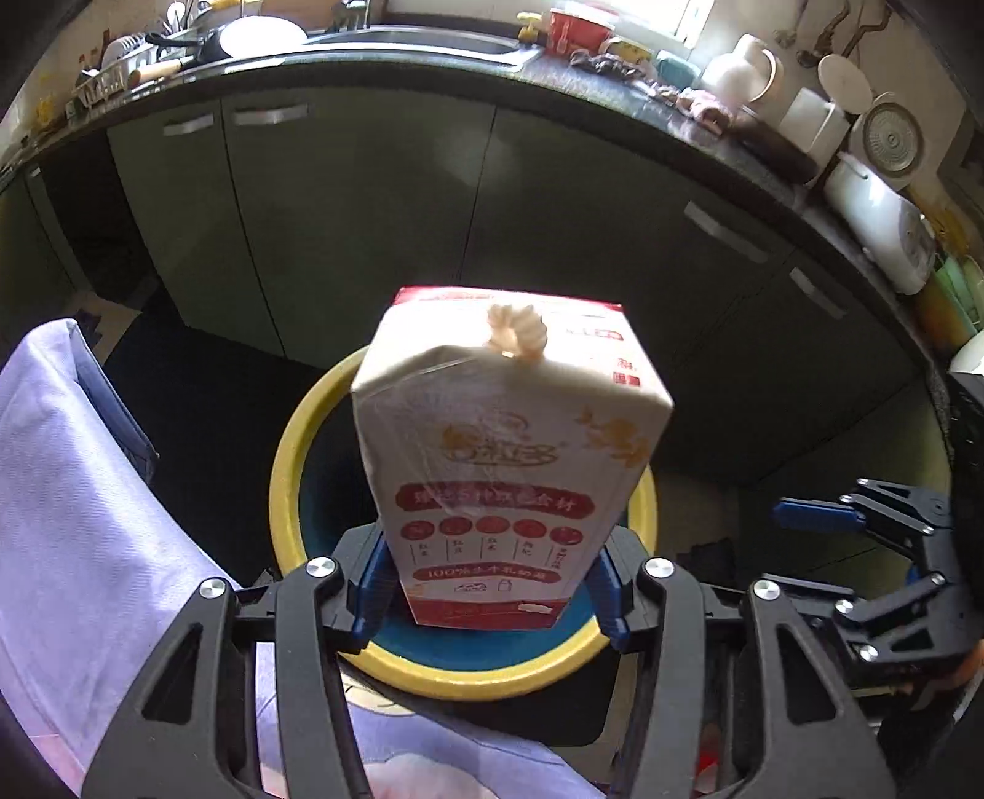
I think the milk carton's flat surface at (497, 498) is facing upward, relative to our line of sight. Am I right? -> no
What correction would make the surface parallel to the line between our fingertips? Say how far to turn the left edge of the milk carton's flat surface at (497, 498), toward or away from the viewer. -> turn it toward the viewer by 2°
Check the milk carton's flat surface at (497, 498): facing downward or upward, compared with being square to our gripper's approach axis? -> down
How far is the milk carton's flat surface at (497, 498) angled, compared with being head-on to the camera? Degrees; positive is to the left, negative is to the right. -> 0
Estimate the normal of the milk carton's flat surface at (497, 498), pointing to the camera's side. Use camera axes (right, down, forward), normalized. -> [-0.01, 0.59, -0.81]
